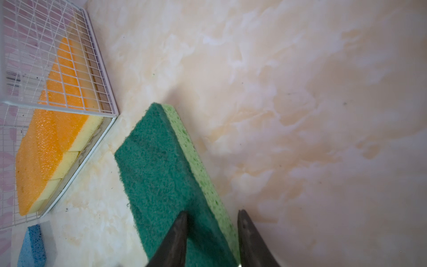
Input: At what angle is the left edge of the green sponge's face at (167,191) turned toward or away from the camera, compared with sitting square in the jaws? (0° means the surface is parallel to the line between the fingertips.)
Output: 31° away from the camera
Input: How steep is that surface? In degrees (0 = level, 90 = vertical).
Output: 1°
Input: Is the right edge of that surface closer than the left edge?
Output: yes
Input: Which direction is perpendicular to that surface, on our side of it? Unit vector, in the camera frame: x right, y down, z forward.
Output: [-0.49, -0.03, -0.87]
